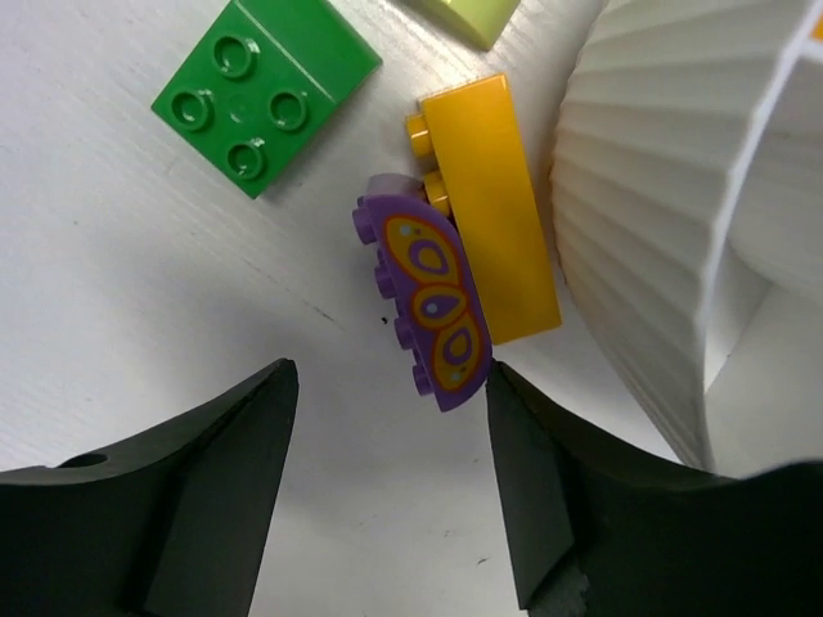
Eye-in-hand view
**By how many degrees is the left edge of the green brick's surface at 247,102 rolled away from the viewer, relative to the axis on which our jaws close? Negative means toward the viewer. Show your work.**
Normal (right, down, forward): [0.06, 0.36, -0.93]
Line between the fingertips: [1.00, 0.01, 0.00]
Result: -4

